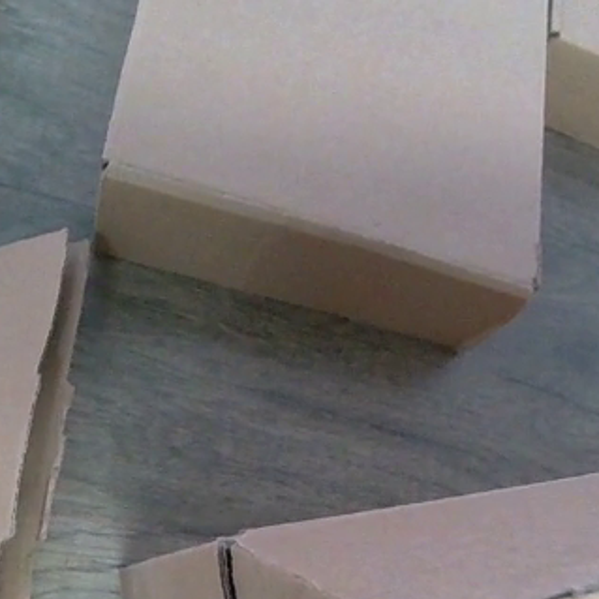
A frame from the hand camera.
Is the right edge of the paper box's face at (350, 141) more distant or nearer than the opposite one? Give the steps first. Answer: Normal (right, down, forward): [0.31, -0.40, -0.87]
Result: More distant
